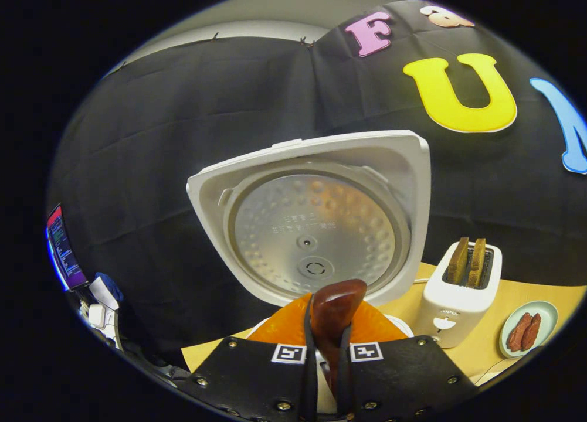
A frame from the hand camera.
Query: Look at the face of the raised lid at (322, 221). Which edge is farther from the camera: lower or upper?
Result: Lower.
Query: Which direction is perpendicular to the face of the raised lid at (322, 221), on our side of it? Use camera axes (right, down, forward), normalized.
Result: x=-0.25, y=0.45, z=-0.86
